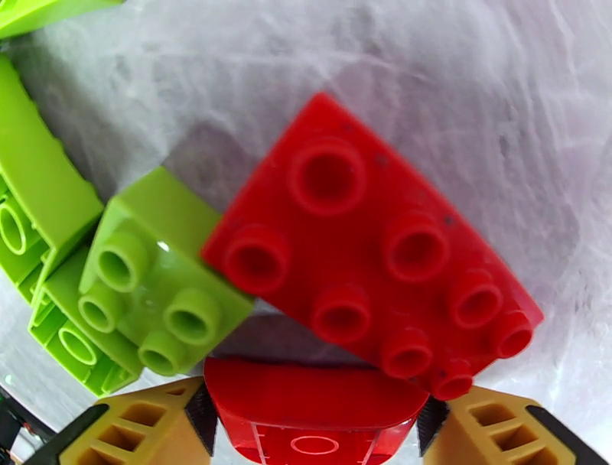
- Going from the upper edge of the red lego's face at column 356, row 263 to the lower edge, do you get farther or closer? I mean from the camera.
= farther
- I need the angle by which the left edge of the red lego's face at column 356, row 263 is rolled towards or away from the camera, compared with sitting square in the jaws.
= 1 degree away from the camera
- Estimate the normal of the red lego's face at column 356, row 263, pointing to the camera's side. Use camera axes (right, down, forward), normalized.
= [-0.05, 0.42, -0.91]
